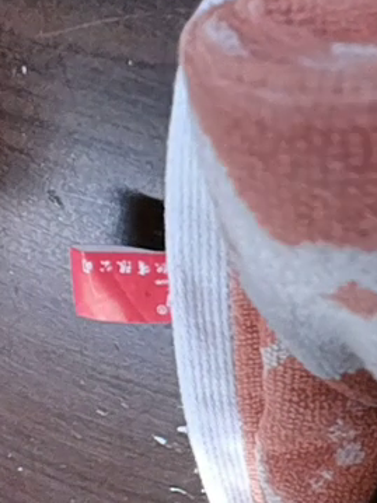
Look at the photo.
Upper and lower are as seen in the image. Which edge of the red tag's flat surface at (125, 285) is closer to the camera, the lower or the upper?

The upper edge.

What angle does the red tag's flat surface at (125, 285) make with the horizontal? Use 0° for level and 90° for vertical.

17°.

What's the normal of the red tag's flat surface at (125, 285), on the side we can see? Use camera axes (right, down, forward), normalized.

(0.07, 0.33, -0.94)

